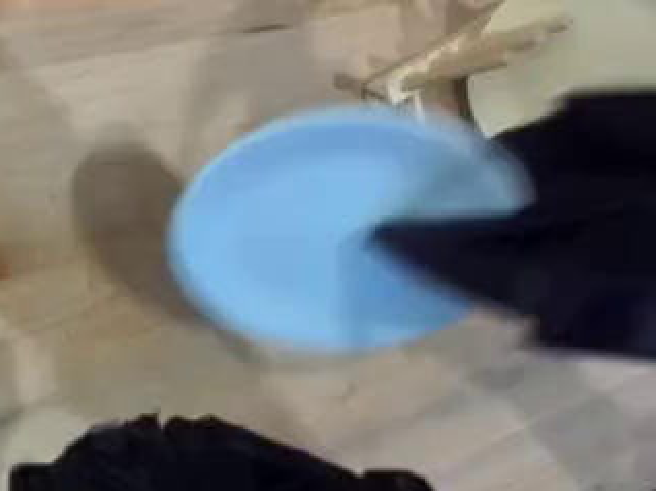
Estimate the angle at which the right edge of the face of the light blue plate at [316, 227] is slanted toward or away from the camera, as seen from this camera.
5 degrees away
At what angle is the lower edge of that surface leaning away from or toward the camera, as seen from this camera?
33 degrees away
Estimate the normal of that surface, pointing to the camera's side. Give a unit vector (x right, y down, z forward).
x=0.07, y=0.56, z=-0.83
